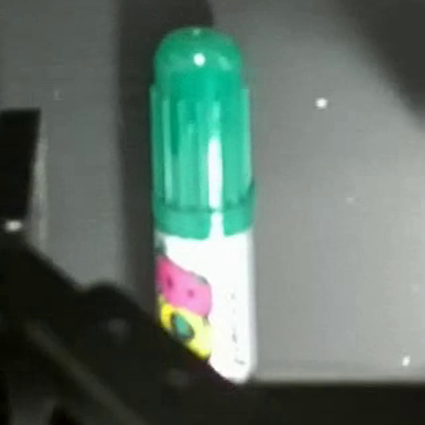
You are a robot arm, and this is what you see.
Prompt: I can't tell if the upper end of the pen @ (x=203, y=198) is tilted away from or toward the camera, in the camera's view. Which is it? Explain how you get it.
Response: Ends: upper (x=199, y=26); lower (x=207, y=381)
Axis, lower to upper (right, down, forward): (-0.01, -0.91, -0.41)
Result: Toward.

